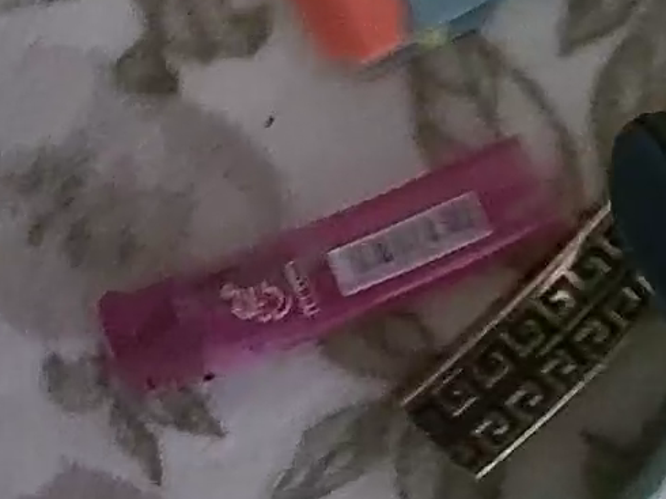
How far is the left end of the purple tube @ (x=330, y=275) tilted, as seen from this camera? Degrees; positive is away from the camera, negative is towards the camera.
6
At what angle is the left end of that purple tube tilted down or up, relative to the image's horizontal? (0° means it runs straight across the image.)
down by 23°
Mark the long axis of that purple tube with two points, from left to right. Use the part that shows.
(x=108, y=359) and (x=545, y=172)
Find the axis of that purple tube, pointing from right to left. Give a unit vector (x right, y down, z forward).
x=-0.91, y=0.41, z=0.08
